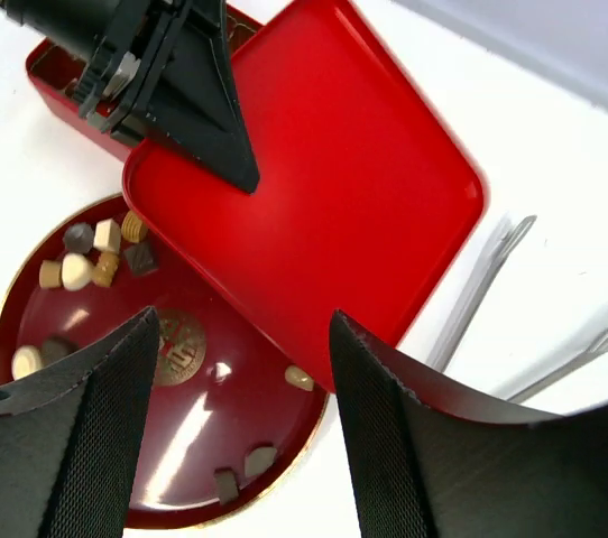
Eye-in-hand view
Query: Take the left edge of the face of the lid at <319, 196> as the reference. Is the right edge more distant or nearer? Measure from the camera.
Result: More distant
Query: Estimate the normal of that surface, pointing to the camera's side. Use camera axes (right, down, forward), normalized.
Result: [0.48, -0.02, -0.88]
